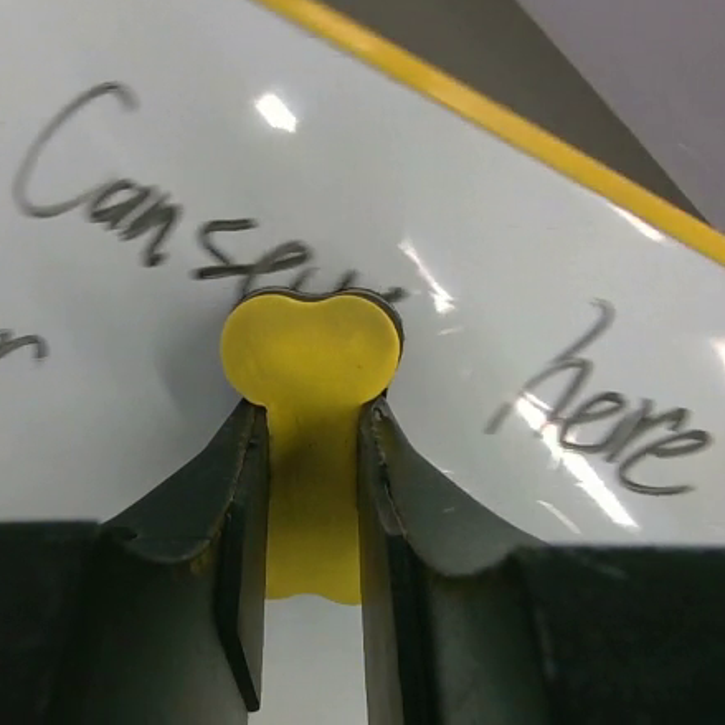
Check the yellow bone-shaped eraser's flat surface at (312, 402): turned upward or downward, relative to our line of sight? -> downward
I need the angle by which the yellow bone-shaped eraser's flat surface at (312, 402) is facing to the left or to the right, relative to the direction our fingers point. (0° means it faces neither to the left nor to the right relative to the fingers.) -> 2 degrees to the left
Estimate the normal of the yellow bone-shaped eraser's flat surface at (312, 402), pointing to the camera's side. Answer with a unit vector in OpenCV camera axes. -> [0.04, 0.21, -0.98]
